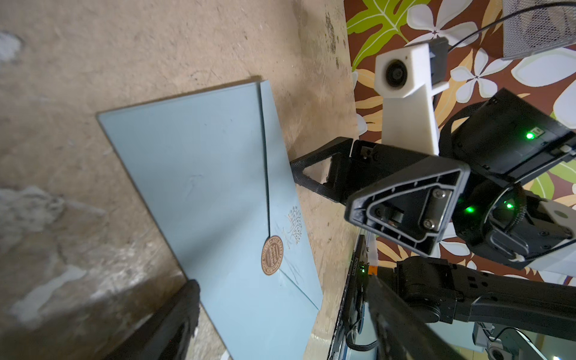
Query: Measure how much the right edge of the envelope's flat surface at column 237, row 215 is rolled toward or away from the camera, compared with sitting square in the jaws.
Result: Away by 59°.
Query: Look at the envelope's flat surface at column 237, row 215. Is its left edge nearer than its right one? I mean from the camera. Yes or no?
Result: Yes.
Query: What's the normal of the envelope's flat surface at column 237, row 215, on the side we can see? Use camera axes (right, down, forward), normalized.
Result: [0.86, -0.03, -0.51]
